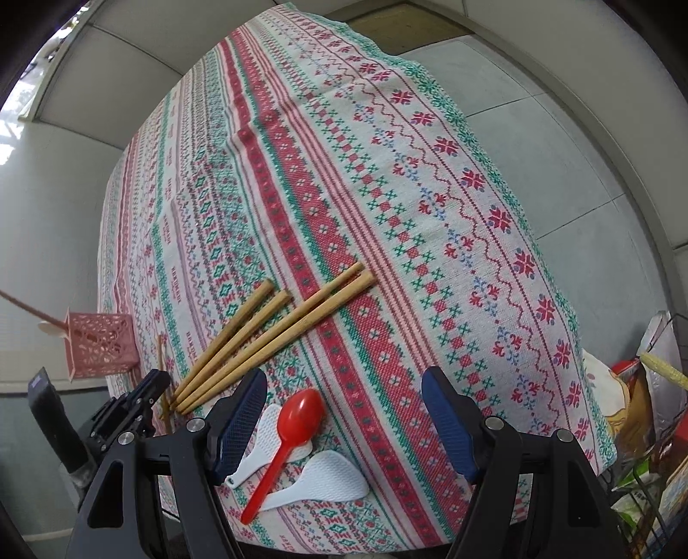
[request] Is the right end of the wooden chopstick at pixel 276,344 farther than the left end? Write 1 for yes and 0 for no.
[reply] 0
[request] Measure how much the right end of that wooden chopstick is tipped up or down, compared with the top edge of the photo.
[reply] Up by 36 degrees.
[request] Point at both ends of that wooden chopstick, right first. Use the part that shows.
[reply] 373,275 and 182,414
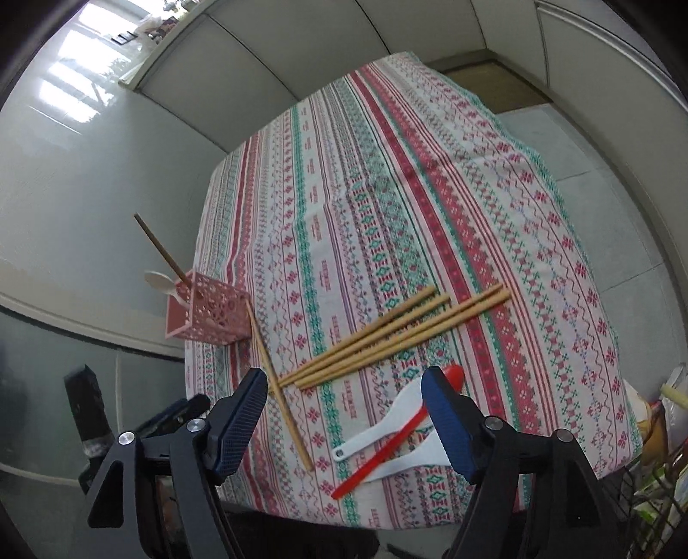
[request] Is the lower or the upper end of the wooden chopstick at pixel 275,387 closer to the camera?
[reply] Lower.
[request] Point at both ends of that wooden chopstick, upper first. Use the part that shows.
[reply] 246,300 and 312,470
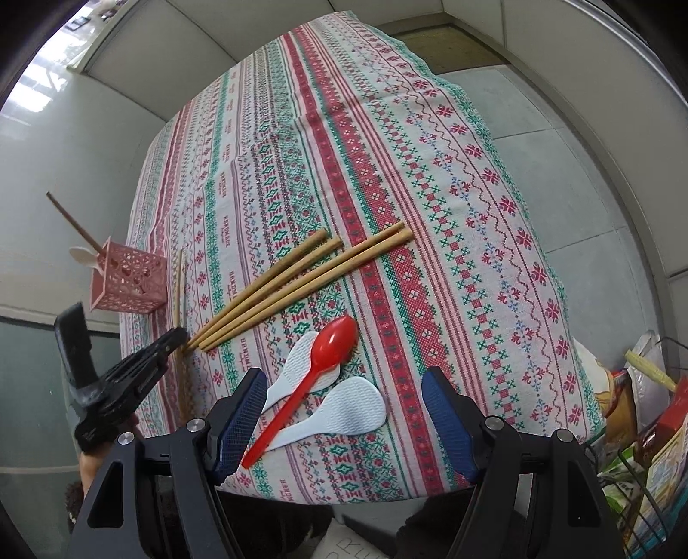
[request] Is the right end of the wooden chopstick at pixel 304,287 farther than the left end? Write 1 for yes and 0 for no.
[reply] 0
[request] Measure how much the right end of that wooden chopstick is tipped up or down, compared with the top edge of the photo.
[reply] Up by 30 degrees.
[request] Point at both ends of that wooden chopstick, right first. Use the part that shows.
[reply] 411,230 and 201,349
